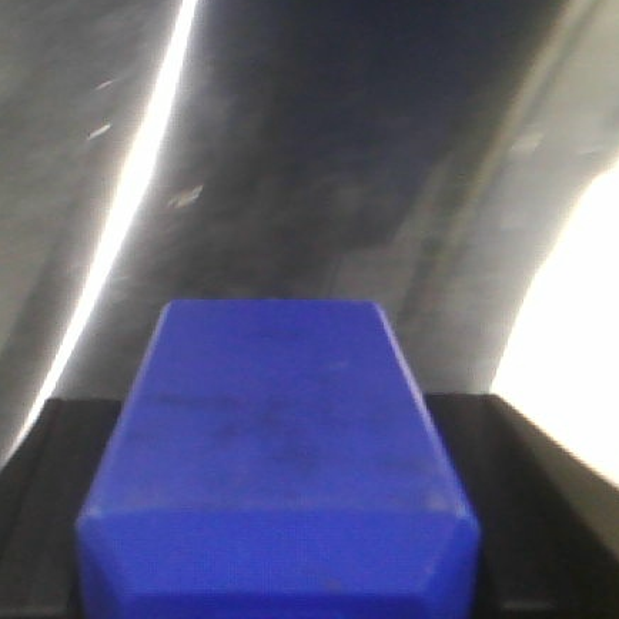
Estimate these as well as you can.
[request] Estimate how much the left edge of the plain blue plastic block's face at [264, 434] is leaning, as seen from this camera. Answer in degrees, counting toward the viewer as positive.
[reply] -2
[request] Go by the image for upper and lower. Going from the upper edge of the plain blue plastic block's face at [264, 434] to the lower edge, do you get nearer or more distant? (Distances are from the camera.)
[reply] nearer
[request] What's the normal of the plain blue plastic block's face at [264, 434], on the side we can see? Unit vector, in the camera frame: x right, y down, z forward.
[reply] x=0.00, y=-0.92, z=-0.40
